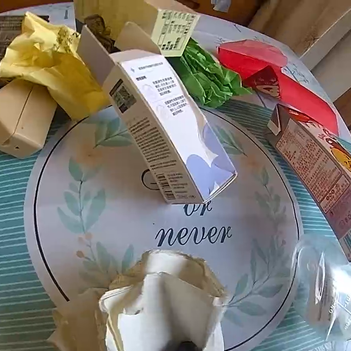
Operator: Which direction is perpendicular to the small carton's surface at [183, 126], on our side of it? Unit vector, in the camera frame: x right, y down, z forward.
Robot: x=0.68, y=-0.21, z=-0.70
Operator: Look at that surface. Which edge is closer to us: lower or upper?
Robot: The lower edge
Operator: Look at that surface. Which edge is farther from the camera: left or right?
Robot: The right edge
